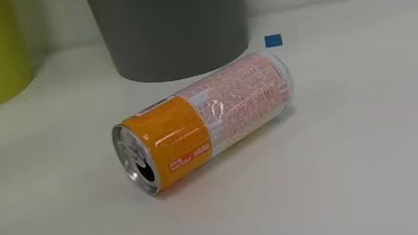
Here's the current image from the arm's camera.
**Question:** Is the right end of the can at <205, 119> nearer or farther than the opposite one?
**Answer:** farther

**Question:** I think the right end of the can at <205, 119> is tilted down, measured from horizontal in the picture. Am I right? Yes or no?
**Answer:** no

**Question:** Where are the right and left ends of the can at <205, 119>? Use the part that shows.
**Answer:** <287, 68> and <125, 170>

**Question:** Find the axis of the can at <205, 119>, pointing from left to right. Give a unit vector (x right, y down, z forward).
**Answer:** [0.73, -0.46, 0.50]

